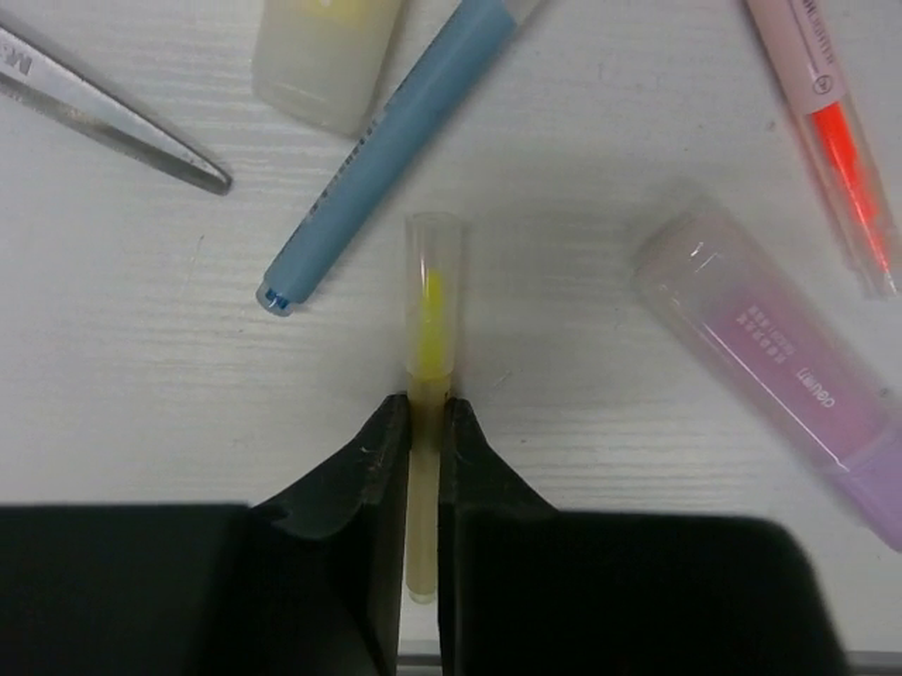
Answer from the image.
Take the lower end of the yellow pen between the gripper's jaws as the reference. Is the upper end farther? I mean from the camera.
Nope.
